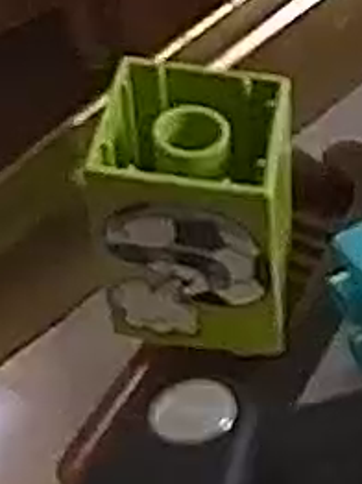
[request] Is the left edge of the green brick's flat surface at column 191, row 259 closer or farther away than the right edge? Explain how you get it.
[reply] Normal (right, down, forward): [-0.16, 0.66, -0.73]
Result: farther away
